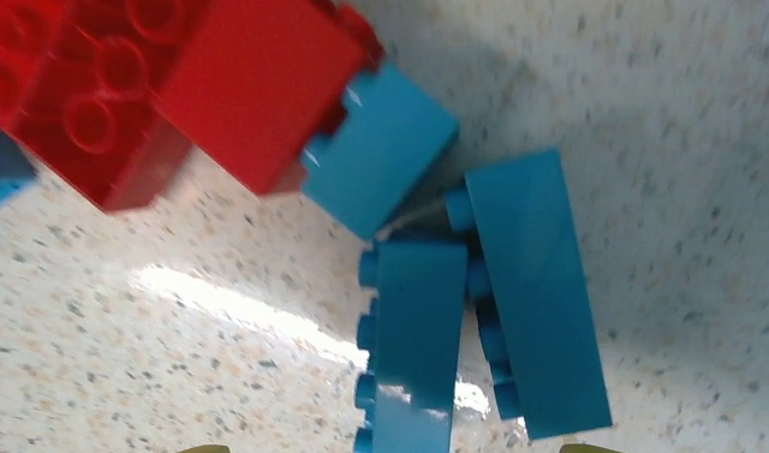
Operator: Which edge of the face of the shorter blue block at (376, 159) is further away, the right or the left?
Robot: Left.
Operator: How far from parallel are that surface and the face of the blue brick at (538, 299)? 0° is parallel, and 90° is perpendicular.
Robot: 4 degrees.
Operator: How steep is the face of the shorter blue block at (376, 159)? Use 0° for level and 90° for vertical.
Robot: 4 degrees.
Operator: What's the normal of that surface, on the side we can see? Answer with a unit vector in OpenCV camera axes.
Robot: x=-0.16, y=0.18, z=-0.97
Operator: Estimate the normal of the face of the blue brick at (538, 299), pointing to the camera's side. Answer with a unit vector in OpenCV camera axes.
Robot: x=-0.14, y=0.12, z=-0.98
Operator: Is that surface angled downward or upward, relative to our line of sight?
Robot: Down.
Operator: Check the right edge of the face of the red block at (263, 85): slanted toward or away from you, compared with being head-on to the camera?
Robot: Toward.
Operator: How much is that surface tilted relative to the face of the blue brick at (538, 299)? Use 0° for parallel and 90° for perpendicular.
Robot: 1 degree.
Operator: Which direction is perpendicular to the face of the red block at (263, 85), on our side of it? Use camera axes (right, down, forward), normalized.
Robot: x=-0.13, y=0.13, z=-0.98
